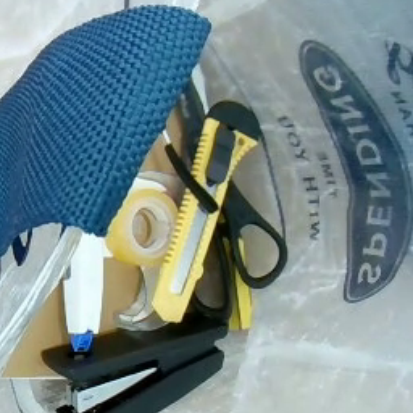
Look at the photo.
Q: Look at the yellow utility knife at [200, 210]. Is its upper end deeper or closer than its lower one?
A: deeper
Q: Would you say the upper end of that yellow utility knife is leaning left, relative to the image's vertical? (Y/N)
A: N
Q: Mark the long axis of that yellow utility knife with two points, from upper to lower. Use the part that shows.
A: [234, 102] and [161, 317]
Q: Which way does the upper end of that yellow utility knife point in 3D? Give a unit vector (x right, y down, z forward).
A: [0.34, -0.93, 0.16]
